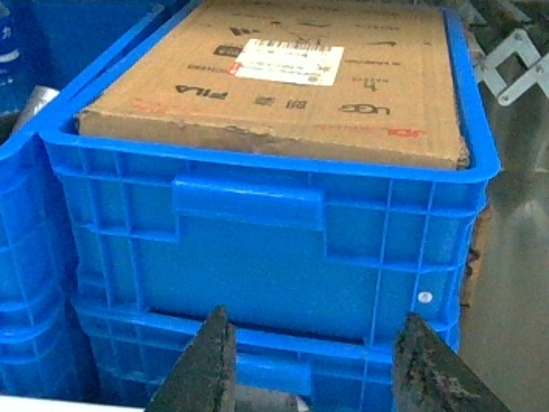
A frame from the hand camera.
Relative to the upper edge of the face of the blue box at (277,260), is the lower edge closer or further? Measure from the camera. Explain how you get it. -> Normal (right, down, forward): [-0.16, 0.55, -0.82]
Result: further
